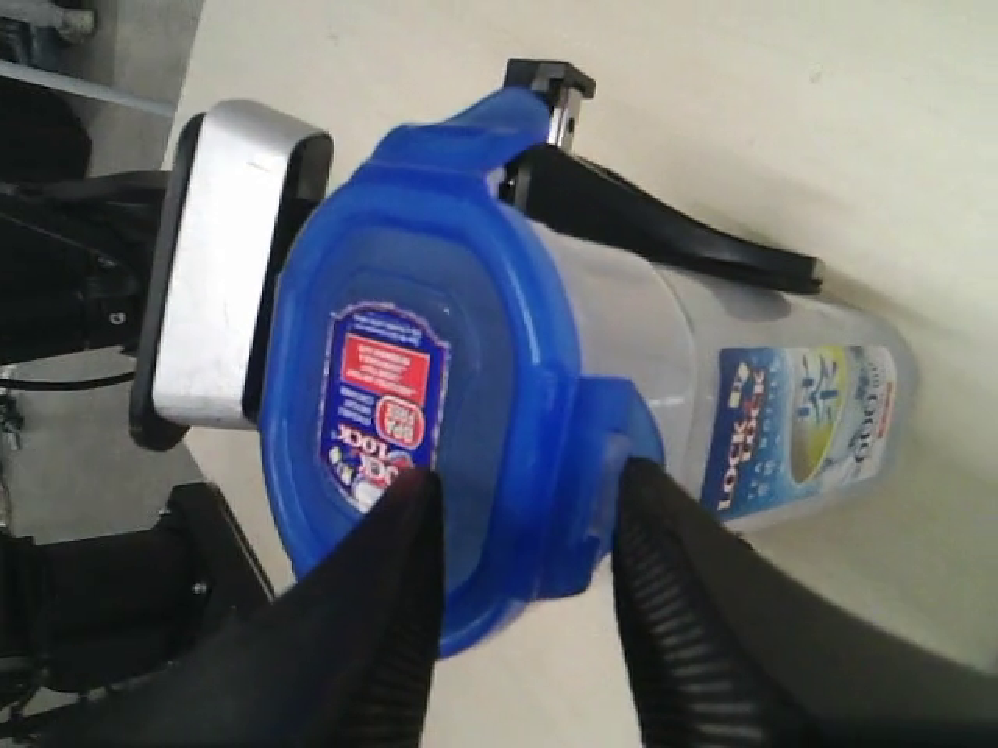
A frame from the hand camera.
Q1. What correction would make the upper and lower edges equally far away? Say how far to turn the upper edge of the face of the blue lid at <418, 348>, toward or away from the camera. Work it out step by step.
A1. Normal (right, down, forward): [-0.65, 0.04, -0.76]
Result: Turn it 1 degree away from the camera.

